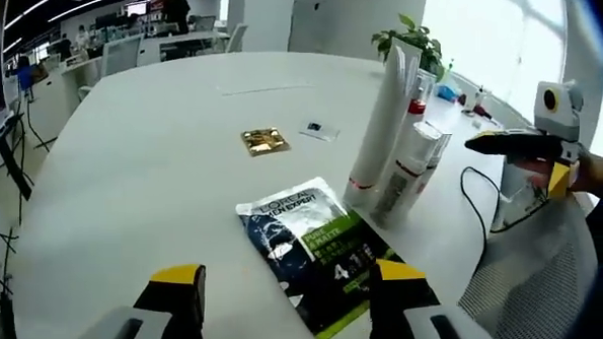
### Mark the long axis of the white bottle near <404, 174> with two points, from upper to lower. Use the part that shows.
<428, 123> and <375, 223>

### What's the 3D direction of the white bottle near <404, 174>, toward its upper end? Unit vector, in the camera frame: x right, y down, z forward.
[0.18, -0.79, -0.59]

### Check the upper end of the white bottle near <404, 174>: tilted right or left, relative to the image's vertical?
right

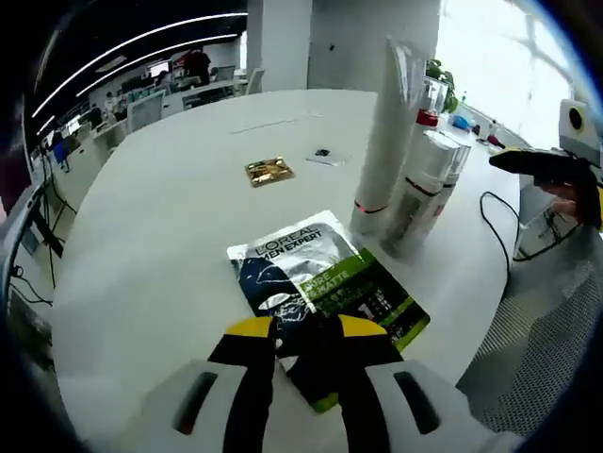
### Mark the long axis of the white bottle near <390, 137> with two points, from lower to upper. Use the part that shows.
<361, 234> and <407, 42>

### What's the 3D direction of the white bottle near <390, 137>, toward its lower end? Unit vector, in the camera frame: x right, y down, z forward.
[0.00, 0.66, 0.75]

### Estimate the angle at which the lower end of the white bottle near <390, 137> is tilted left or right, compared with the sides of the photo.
left by 13 degrees

